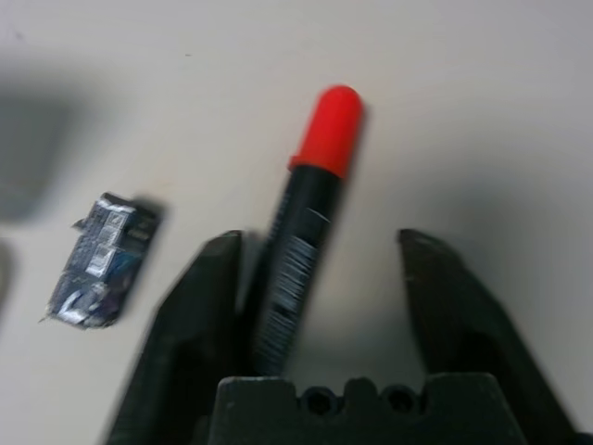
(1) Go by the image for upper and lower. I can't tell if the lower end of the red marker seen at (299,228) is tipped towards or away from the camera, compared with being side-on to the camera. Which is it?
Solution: towards
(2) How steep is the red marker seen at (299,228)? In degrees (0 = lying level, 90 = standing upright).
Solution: 2 degrees
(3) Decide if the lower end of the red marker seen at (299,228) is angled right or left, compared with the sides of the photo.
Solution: left
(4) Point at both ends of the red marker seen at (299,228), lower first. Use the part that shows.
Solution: (251,371) and (347,86)
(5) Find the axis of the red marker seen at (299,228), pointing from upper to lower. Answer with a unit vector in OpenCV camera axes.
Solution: [-0.31, 0.93, -0.22]
